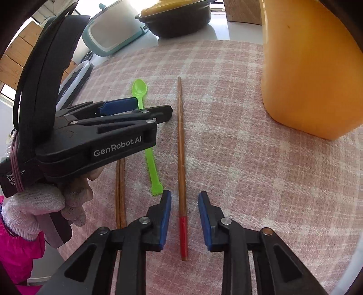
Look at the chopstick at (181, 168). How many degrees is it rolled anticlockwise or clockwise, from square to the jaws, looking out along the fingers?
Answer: 2 degrees anticlockwise
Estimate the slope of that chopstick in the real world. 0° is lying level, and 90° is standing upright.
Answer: 0 degrees
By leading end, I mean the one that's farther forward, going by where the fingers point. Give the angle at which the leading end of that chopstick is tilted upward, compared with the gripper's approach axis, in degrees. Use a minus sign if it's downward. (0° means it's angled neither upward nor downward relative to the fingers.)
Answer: 60
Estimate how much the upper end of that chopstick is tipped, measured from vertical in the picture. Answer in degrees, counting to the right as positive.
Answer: -2
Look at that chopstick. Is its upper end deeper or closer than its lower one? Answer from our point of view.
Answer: Deeper
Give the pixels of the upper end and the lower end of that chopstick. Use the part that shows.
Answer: (179, 76) and (184, 260)
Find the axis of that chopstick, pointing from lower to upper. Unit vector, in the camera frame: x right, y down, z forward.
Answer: (-0.03, -0.94, 0.34)
